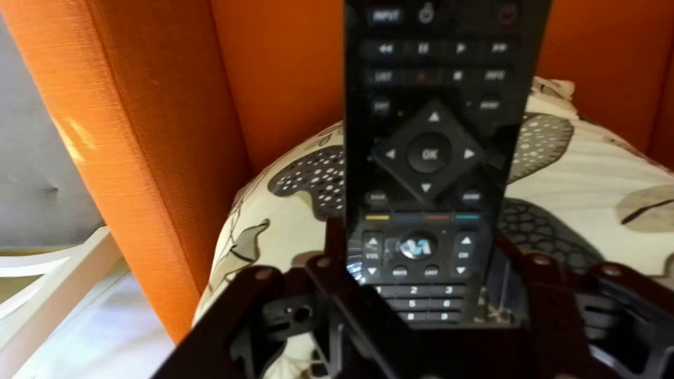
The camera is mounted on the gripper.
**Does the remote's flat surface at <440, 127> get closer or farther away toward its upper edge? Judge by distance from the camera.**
Closer

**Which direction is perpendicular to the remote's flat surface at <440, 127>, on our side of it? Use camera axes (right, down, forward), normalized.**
[-0.08, 0.48, -0.87]

